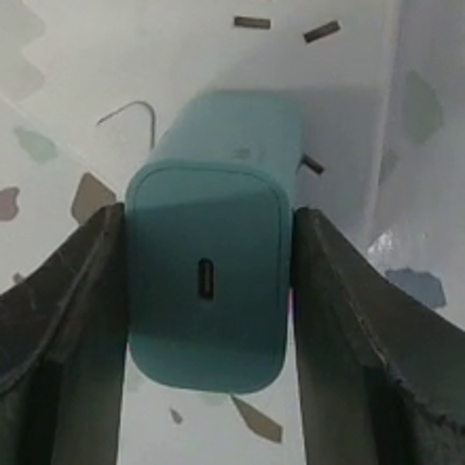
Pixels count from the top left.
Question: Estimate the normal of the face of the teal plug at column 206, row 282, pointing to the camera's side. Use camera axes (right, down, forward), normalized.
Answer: [-0.11, 0.46, -0.88]

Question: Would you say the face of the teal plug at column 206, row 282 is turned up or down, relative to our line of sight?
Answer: Down

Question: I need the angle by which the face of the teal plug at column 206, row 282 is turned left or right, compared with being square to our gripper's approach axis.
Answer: Left by 8 degrees

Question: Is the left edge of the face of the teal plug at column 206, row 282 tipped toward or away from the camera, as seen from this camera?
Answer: Away

